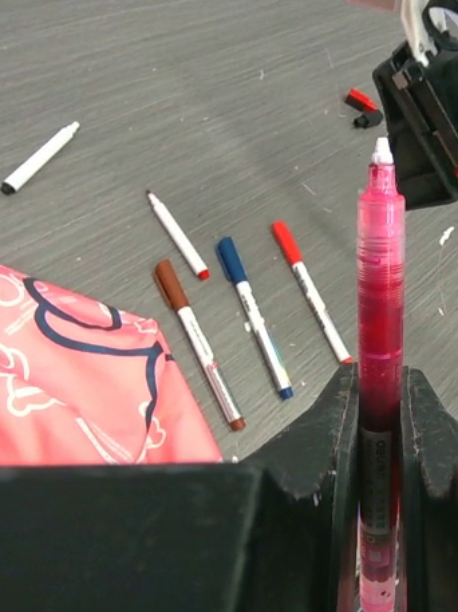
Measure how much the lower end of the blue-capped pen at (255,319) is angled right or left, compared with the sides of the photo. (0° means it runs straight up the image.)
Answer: Right by 23°.
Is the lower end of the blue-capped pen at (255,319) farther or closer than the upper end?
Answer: Closer.
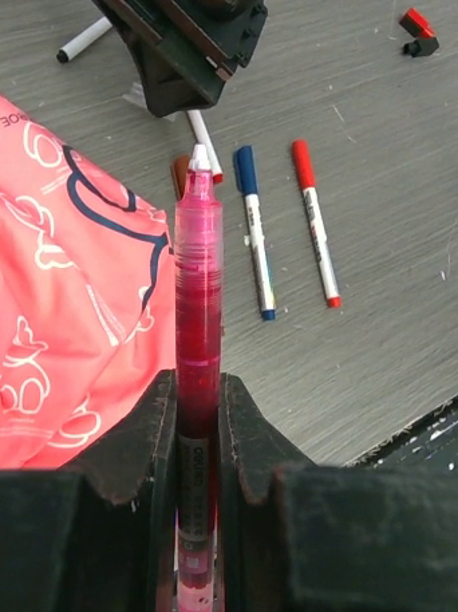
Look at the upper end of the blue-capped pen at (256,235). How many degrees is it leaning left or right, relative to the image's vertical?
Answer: Left by 9°.
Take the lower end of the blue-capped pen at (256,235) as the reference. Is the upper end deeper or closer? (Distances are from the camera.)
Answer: Deeper.
